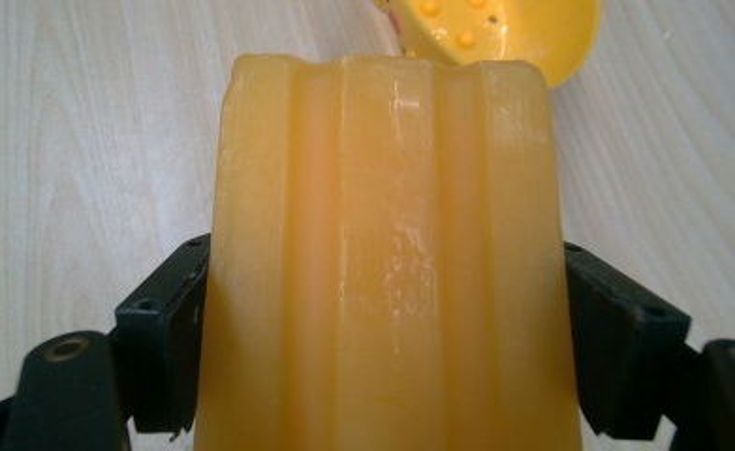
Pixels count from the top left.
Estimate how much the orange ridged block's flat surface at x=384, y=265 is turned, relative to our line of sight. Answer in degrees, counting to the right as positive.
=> 7
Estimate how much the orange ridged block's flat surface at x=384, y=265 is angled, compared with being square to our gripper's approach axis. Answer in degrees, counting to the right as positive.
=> 0
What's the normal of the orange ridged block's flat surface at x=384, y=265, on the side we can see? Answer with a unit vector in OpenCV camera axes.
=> (0.08, -0.20, -0.98)
